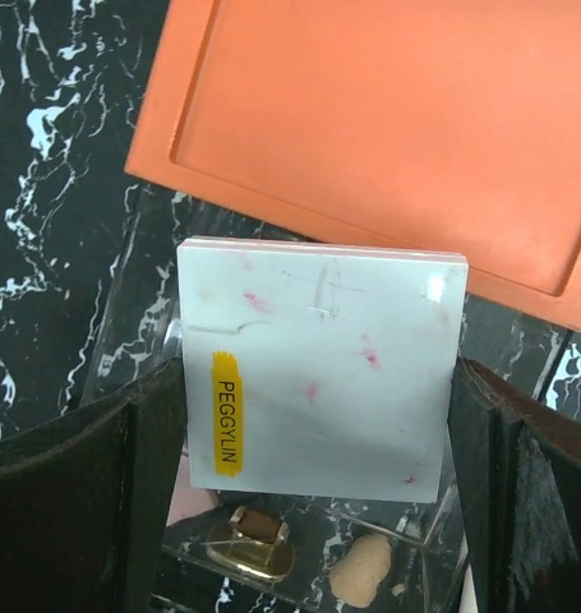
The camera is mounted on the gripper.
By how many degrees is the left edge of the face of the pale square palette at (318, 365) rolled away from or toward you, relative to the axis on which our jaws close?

away by 2 degrees

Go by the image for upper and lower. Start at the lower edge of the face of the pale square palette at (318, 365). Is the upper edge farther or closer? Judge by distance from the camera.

closer

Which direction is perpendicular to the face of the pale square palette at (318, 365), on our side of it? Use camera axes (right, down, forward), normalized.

x=-0.12, y=0.28, z=-0.95

